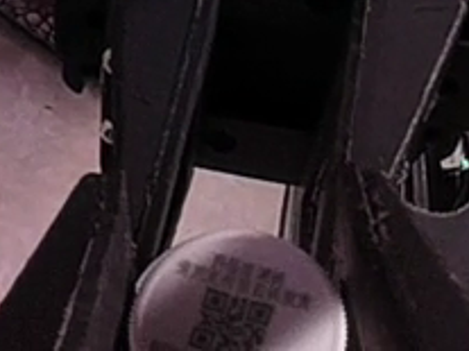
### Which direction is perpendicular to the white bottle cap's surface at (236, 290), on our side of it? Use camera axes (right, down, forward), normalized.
(0.06, -0.27, -0.96)

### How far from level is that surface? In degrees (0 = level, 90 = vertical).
31°

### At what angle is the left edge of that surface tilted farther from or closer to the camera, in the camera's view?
4° closer

